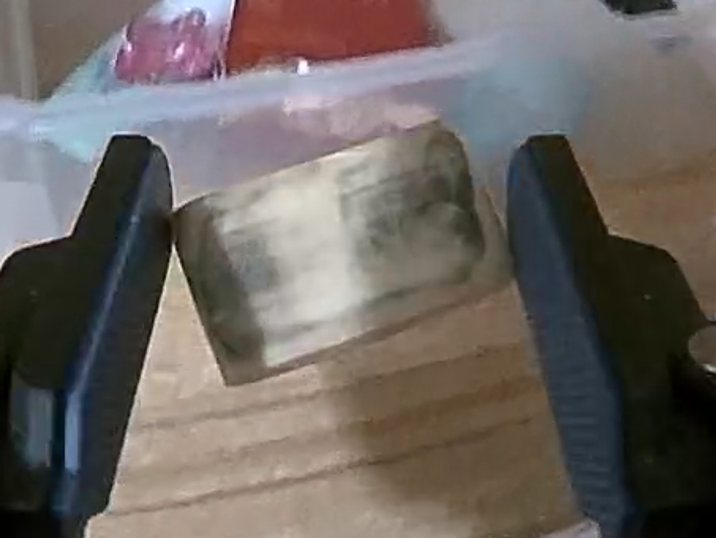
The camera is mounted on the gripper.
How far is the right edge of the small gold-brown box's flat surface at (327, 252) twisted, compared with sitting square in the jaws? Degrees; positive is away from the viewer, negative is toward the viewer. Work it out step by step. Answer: Normal (right, down, forward): x=0.08, y=-0.22, z=-0.97
Line between the fingertips: x=1.00, y=0.00, z=0.03
Result: 3
